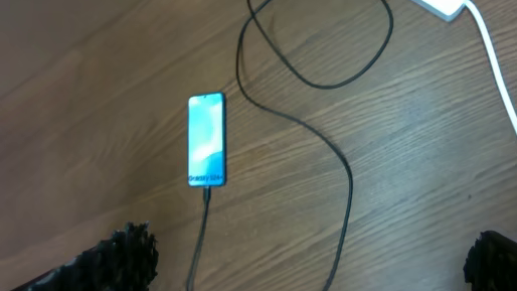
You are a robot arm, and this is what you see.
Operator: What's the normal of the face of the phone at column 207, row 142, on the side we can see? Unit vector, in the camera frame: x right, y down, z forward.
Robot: [-0.51, -0.05, -0.86]
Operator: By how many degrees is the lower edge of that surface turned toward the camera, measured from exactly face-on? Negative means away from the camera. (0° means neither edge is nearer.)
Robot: 5
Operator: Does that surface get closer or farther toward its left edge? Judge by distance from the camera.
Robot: Farther
